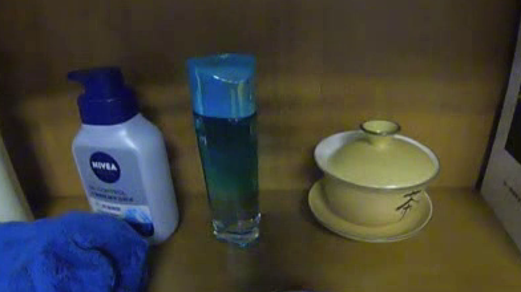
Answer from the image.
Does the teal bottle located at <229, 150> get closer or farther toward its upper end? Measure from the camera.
Closer.
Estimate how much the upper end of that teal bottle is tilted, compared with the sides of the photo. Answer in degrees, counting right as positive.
-6
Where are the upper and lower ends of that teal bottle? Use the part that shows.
<220, 54> and <239, 246>
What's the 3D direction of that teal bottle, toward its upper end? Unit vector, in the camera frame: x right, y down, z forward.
[-0.05, -0.92, -0.40]
